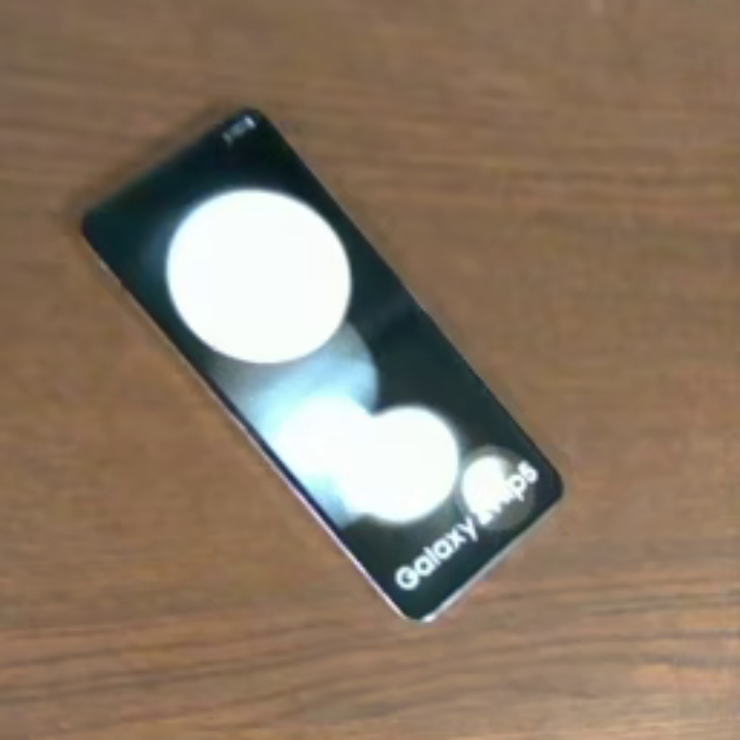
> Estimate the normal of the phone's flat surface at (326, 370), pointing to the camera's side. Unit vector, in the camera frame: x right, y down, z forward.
x=0.15, y=-0.23, z=-0.96
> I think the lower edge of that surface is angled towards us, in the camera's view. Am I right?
Yes.
